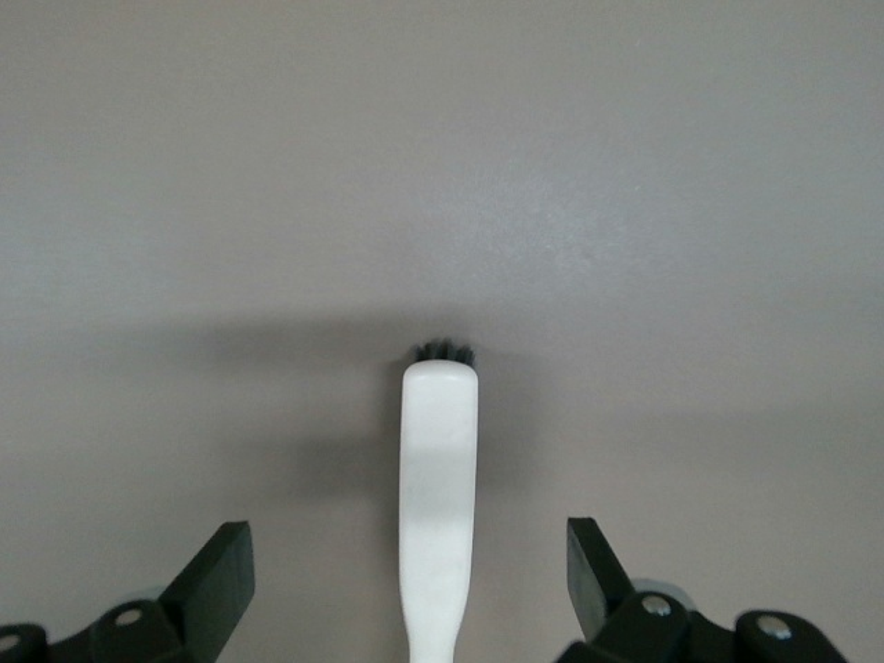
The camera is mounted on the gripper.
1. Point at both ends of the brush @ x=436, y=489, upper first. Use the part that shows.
x=441, y=340 and x=430, y=662
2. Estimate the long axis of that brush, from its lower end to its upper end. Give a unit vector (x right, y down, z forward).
x=0.03, y=-1.00, z=-0.09
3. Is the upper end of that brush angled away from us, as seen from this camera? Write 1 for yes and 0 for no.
0
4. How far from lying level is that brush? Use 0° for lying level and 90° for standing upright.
1 degree
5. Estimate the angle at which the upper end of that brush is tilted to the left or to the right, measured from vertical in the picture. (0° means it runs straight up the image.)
To the right by 2 degrees
